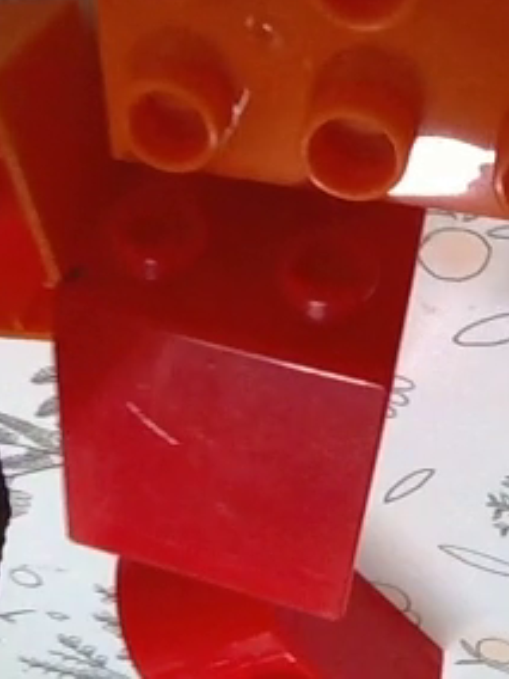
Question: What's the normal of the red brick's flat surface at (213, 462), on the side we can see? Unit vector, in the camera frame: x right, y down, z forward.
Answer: [-0.26, 0.67, -0.69]

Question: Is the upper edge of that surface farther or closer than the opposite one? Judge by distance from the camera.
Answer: closer

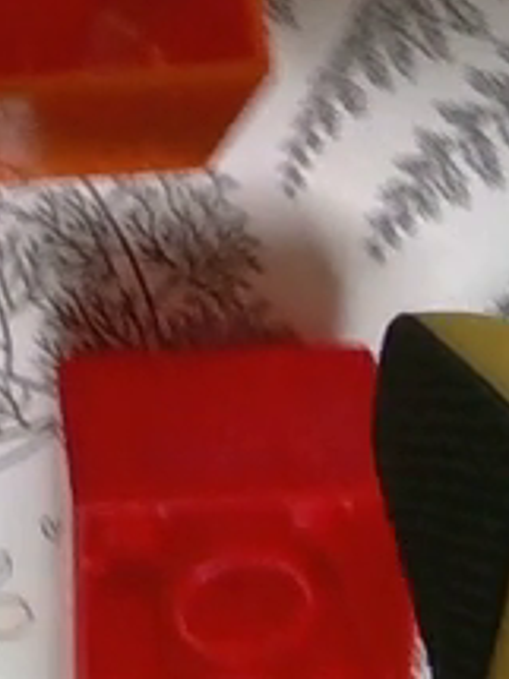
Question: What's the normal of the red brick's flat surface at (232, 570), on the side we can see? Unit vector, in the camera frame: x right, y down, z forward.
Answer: [0.25, 0.65, -0.72]

